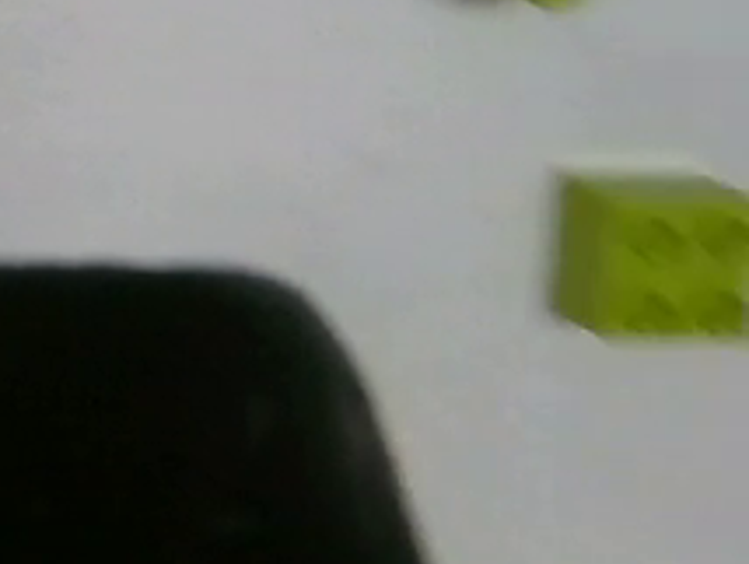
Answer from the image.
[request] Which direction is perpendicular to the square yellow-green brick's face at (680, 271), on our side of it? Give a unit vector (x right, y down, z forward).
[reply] x=0.39, y=0.34, z=-0.85
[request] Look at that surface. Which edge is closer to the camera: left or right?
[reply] the left edge
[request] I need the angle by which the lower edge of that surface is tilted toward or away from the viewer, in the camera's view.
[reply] away from the viewer by 22°
